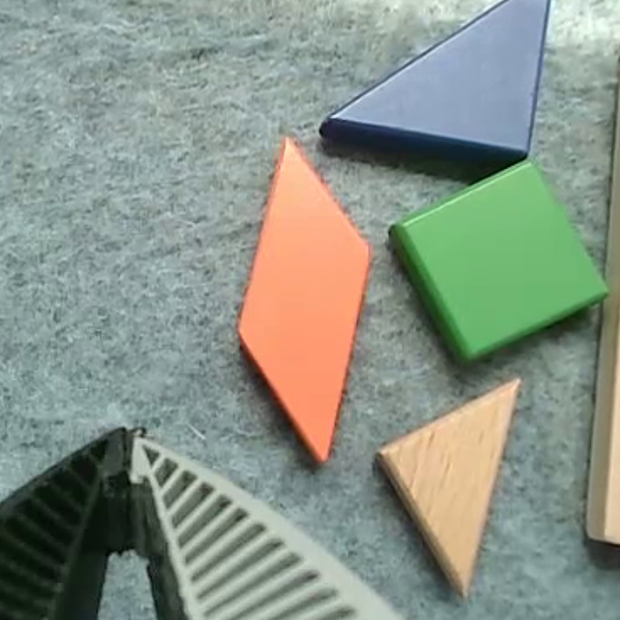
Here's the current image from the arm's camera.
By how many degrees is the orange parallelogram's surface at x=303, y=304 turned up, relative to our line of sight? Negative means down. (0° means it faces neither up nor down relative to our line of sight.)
11
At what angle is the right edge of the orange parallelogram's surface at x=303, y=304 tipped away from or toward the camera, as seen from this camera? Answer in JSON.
{"direction": "away", "degrees": 5}
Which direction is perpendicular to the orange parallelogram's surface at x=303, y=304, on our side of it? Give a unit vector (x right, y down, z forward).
(0.09, -0.19, -0.98)
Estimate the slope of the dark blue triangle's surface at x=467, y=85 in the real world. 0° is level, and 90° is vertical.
0 deg
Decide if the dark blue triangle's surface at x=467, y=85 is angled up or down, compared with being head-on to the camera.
Up
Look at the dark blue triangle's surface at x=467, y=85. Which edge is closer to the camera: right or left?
Left
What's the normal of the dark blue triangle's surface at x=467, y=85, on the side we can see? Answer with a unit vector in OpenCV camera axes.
(0.10, -0.19, -0.98)
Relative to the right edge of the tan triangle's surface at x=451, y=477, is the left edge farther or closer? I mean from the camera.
Closer
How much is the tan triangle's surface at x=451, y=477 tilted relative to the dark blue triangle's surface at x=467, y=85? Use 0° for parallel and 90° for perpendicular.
1 deg
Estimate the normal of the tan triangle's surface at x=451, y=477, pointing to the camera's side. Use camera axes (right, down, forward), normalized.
(0.11, -0.19, -0.97)
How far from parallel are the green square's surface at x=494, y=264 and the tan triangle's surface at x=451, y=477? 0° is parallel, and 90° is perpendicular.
1 deg
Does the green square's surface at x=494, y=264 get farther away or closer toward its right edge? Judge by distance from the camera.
Farther away
